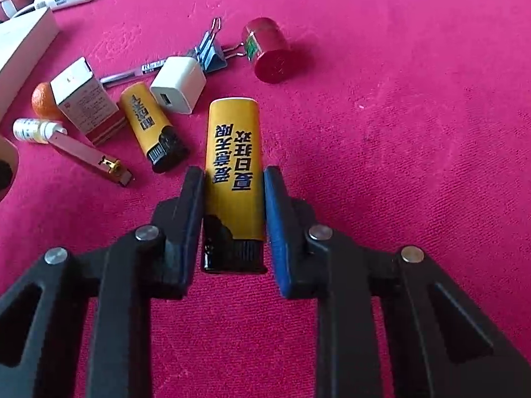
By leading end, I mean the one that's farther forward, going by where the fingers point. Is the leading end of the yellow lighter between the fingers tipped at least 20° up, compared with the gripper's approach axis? yes
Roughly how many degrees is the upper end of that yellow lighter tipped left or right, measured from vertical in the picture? 0°
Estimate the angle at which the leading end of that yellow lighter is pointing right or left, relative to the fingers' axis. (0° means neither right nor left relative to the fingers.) 0°
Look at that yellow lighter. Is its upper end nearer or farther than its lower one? farther
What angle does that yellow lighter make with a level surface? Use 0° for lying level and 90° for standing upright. 2°
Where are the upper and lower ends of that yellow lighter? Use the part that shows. (x=233, y=98) and (x=233, y=273)
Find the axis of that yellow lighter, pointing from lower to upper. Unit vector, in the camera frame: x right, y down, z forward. x=-0.05, y=-0.93, z=0.37
